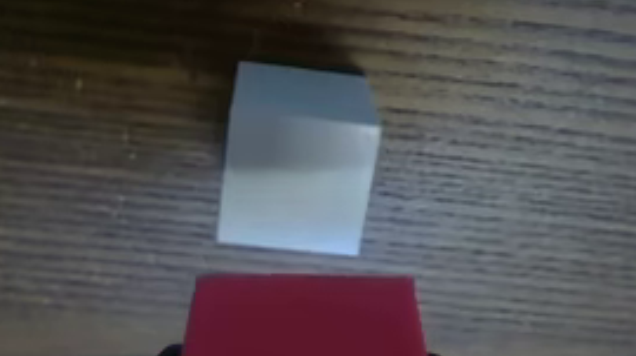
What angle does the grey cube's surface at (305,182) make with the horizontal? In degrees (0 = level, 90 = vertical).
5 deg
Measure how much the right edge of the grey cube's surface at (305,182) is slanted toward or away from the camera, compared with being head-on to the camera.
0 deg
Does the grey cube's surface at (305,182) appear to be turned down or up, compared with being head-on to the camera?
down
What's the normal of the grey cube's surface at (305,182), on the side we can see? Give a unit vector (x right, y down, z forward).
[0.01, 0.51, -0.86]
